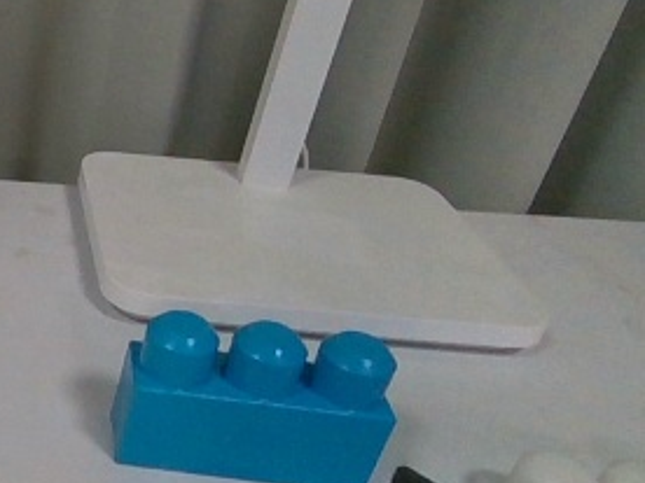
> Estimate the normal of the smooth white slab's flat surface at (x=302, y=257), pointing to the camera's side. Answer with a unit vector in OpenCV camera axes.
[0.29, -0.86, -0.42]
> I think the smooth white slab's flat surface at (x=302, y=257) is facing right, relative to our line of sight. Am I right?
yes
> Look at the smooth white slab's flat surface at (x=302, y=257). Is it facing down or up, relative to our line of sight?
up
